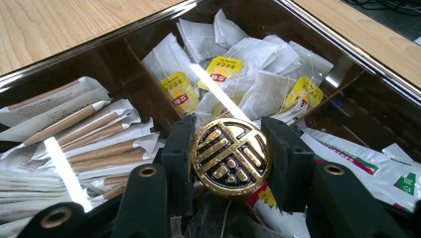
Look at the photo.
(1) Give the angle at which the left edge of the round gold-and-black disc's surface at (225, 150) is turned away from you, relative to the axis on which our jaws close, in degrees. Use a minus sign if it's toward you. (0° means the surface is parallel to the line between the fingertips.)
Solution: 2
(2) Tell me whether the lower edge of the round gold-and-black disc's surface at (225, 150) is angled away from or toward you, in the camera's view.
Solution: Toward me.
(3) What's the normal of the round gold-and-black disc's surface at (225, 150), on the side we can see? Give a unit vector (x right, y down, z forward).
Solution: [-0.02, -0.34, -0.94]
